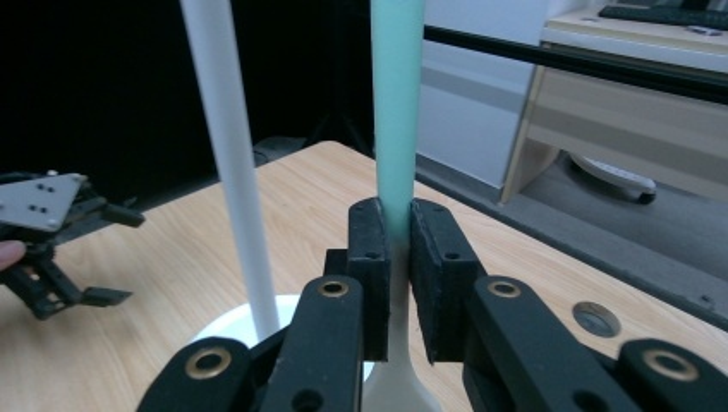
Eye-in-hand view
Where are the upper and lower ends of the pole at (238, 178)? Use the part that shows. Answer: (204, 0) and (269, 338)
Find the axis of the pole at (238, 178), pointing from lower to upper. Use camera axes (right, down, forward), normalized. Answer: x=0.04, y=-0.80, z=-0.60
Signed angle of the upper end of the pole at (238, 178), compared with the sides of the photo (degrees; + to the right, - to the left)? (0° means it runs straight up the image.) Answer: -11
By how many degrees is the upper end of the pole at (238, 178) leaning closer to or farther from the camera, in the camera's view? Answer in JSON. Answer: {"direction": "closer", "degrees": 38}
